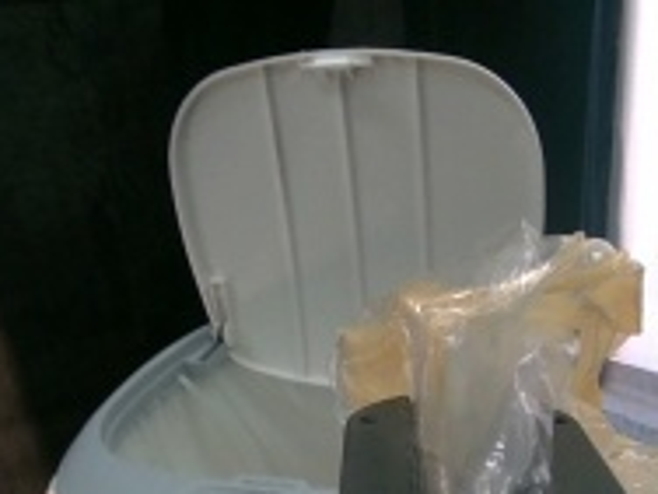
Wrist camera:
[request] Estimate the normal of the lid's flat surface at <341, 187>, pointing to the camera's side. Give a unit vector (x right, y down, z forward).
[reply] (-0.32, 0.33, -0.89)
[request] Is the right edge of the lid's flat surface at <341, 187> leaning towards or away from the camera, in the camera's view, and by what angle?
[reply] Towards by 19°.
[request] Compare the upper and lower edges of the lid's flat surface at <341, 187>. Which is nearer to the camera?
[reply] Upper.
